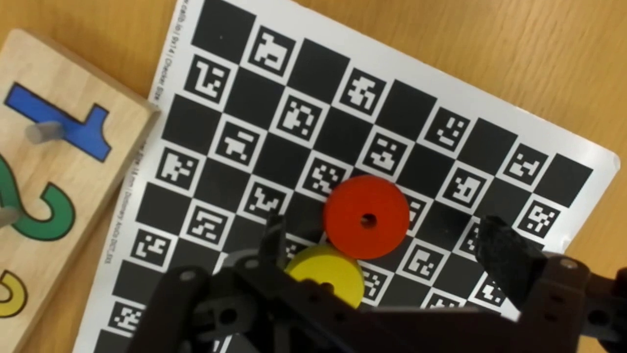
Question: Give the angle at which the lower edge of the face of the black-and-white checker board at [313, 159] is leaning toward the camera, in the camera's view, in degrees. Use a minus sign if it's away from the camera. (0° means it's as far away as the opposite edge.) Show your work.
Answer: Normal (right, down, forward): (0.04, 0.27, -0.96)
Result: -13

